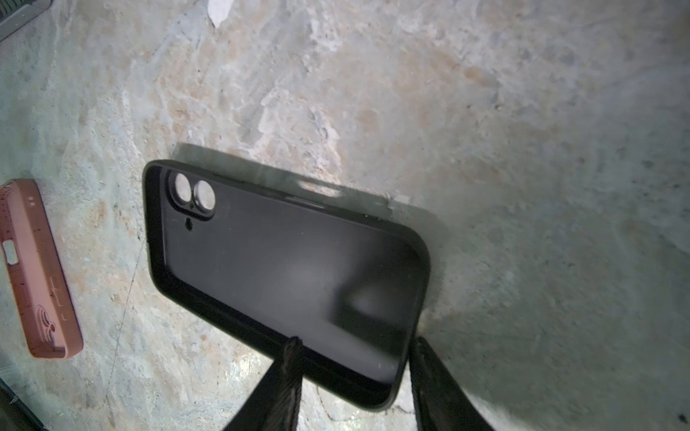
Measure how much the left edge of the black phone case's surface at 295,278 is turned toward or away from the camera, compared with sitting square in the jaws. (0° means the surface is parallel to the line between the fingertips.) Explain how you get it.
Normal (right, down, forward): (-0.41, 0.17, -0.90)
Line between the fingertips: (1.00, 0.00, -0.03)
Result: Away from the camera by 23°

